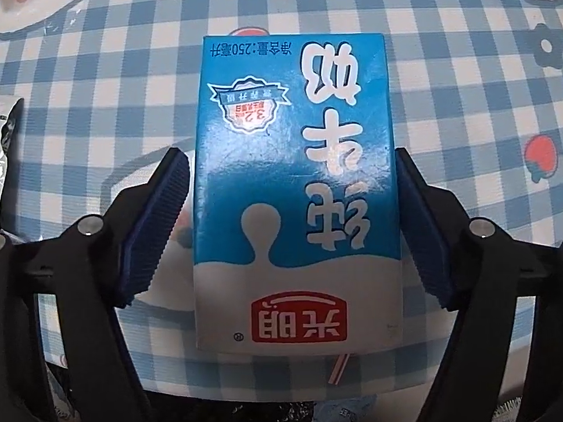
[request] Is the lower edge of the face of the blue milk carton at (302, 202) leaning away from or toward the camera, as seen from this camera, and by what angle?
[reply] toward by 1 degree
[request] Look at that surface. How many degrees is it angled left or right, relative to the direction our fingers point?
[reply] left by 1 degree
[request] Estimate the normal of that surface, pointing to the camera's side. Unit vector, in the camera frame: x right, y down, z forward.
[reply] x=-0.04, y=0.01, z=-1.00
